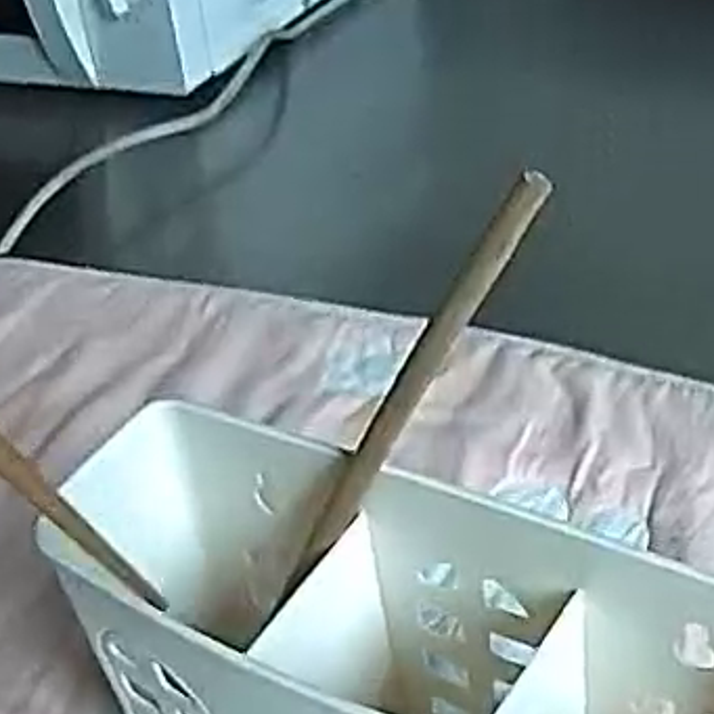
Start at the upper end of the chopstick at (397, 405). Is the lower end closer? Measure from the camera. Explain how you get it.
Ends: lower (260, 642); upper (543, 174)
Axis, upper to lower (right, down, forward): x=-0.43, y=0.76, z=0.49
Result: no

